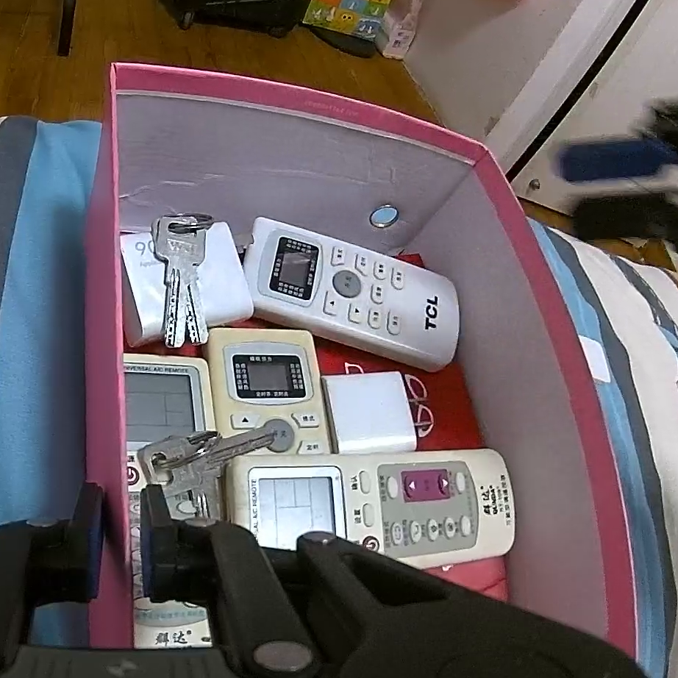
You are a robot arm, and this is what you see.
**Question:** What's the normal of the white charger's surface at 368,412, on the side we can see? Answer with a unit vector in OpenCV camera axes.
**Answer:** x=0.21, y=-0.57, z=-0.79

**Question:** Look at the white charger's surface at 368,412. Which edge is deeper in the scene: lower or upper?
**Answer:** upper

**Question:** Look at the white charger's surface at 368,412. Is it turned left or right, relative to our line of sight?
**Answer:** right

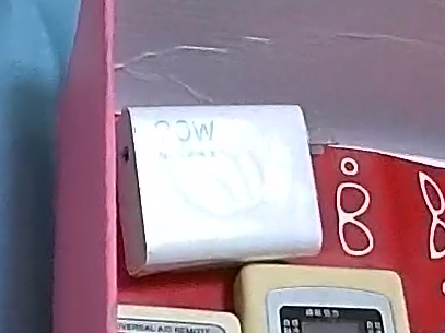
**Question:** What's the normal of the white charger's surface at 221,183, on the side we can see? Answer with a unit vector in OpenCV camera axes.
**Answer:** x=0.36, y=-0.35, z=-0.86

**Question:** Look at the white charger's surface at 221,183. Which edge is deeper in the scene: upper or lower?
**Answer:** upper

